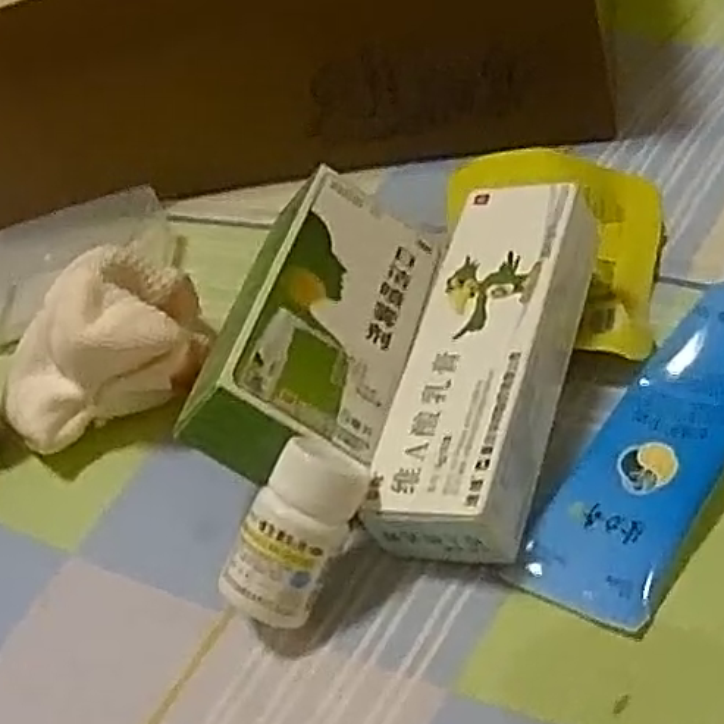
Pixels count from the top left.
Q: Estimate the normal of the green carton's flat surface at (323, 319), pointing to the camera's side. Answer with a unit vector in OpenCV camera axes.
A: [0.53, -0.53, -0.66]
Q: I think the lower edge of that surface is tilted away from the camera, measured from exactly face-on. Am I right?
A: no
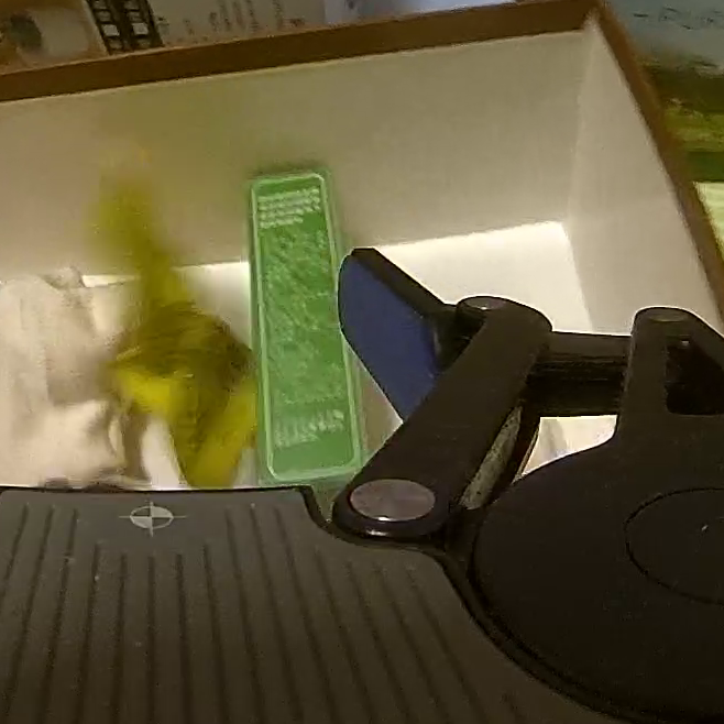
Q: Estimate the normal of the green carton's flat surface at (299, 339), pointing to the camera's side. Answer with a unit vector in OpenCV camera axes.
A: [-0.06, -0.43, -0.90]
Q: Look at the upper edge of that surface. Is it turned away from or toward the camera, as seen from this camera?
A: away from the camera
